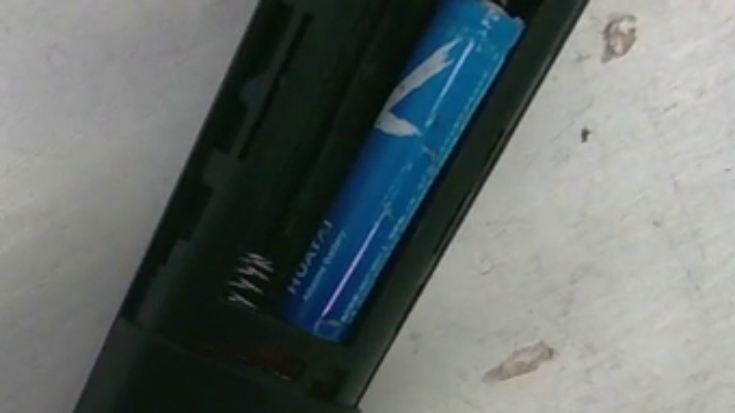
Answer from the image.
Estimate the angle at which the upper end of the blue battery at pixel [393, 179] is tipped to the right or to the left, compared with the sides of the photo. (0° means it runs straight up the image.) to the right by 29 degrees
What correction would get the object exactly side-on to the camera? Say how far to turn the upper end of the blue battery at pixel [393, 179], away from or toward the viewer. turn it toward the viewer by 2 degrees
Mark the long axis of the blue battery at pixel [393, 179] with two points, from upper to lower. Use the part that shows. [492, 3] and [308, 332]
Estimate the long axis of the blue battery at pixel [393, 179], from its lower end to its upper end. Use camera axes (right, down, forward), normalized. x=0.48, y=-0.88, z=-0.01
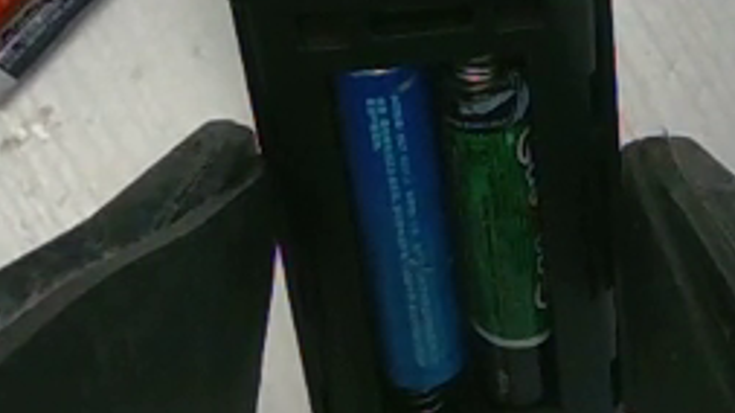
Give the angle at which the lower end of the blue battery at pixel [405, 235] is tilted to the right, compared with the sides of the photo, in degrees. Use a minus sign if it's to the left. 7
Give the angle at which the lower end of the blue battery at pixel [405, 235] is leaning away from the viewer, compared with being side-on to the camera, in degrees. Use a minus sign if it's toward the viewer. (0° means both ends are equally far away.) 32
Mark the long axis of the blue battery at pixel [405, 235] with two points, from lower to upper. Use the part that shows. [426, 409] and [386, 68]
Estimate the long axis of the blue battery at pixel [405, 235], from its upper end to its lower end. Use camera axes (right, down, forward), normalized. x=0.12, y=0.86, z=0.50
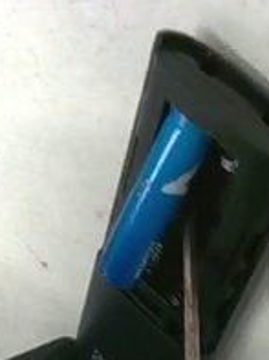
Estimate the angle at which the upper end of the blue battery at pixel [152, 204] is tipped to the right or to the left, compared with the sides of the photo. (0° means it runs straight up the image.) to the right by 26 degrees
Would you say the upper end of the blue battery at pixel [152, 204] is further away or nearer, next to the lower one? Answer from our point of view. nearer
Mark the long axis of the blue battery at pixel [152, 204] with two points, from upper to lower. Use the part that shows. [194, 119] and [113, 285]
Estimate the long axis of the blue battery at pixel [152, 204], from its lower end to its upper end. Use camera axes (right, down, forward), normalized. x=0.34, y=-0.72, z=-0.61
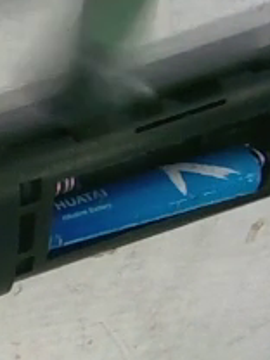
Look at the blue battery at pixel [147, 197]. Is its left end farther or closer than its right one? closer
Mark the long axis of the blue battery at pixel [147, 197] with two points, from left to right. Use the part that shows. [44, 228] and [266, 162]
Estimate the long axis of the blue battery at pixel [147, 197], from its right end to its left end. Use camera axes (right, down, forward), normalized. x=-0.81, y=0.25, z=-0.53
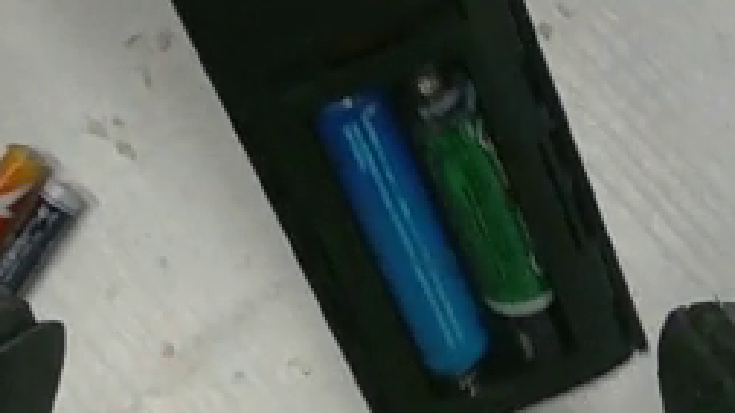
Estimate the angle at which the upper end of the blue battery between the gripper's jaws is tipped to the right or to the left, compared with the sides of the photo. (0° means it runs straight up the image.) to the left by 24 degrees
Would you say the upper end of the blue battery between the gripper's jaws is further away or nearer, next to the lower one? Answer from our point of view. nearer
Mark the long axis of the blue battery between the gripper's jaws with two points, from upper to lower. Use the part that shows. [343, 96] and [471, 378]
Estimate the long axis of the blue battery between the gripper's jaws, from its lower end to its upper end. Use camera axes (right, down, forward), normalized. x=-0.39, y=-0.83, z=-0.40
